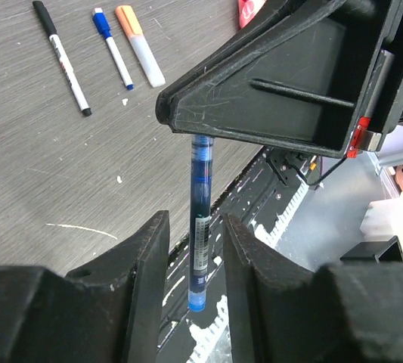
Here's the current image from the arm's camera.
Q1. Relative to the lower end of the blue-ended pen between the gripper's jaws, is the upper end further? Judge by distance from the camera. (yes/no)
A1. No.

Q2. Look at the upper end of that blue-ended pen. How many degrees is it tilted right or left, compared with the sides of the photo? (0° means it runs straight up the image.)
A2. Right by 2 degrees.

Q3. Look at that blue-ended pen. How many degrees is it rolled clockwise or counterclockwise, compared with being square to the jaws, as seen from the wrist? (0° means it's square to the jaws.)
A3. Clockwise by 1 degree.

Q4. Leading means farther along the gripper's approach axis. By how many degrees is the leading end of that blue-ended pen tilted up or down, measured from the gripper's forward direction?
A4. Up by 61 degrees.

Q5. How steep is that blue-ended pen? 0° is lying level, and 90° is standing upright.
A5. 28 degrees.

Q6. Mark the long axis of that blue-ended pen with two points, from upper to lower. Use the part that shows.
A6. 202,135 and 197,311

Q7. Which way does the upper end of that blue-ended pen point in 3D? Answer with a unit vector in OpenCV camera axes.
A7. [0.03, -0.93, -0.36]

